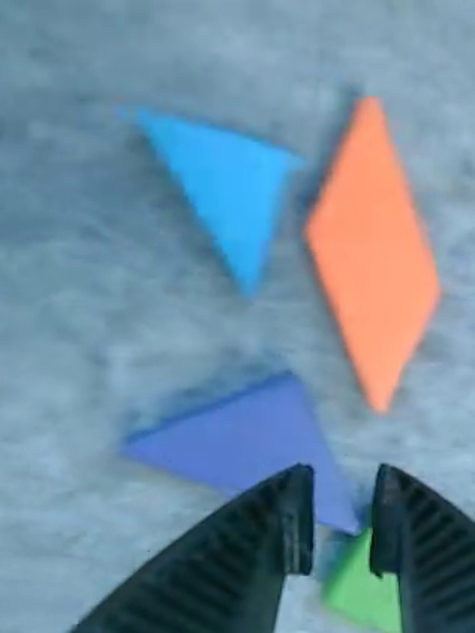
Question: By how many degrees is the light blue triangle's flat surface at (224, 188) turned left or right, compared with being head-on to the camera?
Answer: 7° left

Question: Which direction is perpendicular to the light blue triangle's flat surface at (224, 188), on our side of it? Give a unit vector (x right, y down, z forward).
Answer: (-0.10, 0.19, -0.98)

